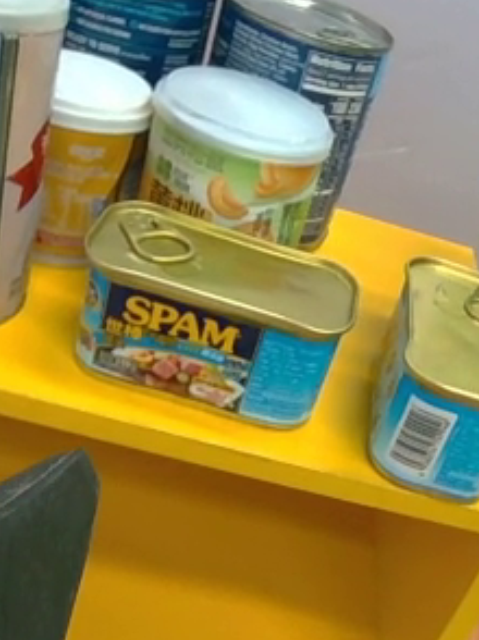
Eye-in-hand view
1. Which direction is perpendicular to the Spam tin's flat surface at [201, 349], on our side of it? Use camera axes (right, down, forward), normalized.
x=-0.15, y=0.47, z=-0.87
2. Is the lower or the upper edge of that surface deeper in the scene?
lower
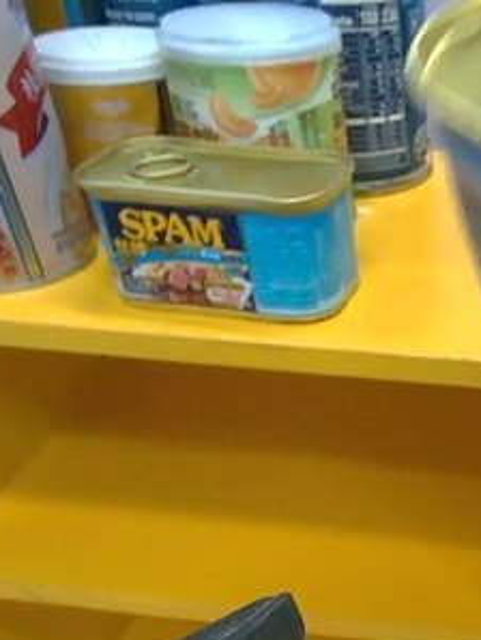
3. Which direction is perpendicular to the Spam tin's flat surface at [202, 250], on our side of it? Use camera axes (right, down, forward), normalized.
x=-0.42, y=0.45, z=-0.78
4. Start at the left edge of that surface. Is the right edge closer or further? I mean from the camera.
closer
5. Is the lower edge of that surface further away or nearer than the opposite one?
further away
